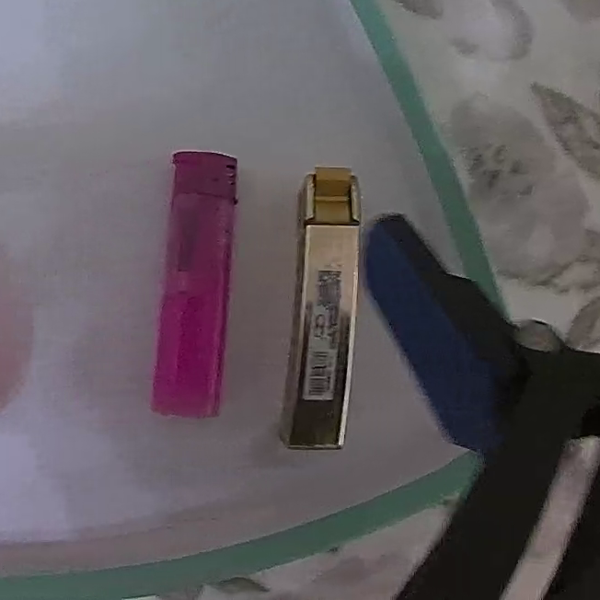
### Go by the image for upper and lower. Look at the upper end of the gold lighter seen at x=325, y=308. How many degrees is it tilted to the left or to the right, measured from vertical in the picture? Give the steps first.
Ends: upper x=328, y=166; lower x=312, y=448
Result: To the right by 3 deg

